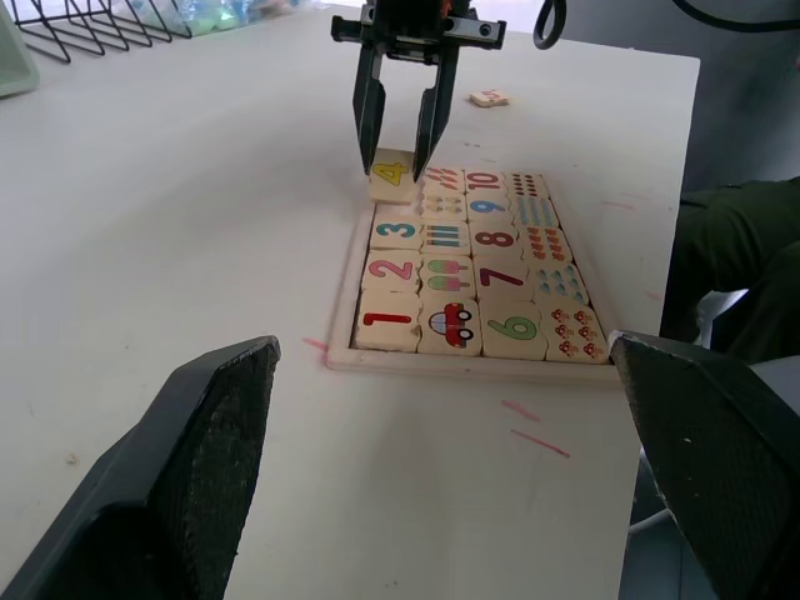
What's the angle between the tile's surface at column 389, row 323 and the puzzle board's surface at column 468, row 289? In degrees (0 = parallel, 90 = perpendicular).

1°

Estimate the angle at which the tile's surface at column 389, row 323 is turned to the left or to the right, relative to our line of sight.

3° right

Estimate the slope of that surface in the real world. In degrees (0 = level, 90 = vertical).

2°

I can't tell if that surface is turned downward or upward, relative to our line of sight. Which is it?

up

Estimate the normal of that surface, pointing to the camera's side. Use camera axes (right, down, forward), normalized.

(0.05, -0.79, -0.61)

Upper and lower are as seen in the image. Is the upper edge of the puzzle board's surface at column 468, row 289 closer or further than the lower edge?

further

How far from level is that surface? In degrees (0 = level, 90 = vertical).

1°

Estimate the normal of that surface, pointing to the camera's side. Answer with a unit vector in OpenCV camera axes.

(0.05, -0.77, -0.63)

